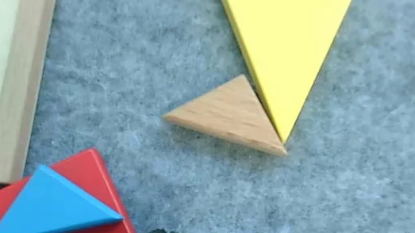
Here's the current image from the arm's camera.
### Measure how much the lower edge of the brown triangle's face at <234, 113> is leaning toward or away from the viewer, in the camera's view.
16 deg toward

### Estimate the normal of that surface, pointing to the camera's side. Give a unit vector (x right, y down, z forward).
[0.02, -0.27, -0.96]

